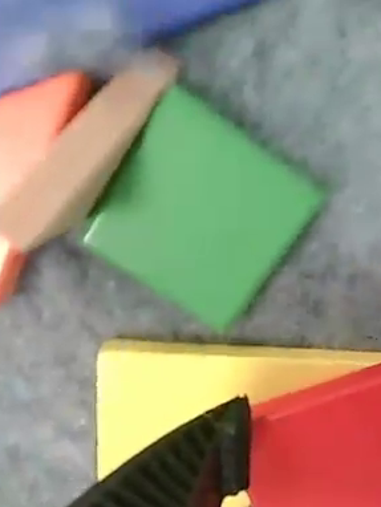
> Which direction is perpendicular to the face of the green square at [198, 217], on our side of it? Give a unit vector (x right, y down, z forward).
(-0.11, 0.22, -0.97)
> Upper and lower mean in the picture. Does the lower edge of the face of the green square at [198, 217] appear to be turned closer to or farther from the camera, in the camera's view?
farther from the camera
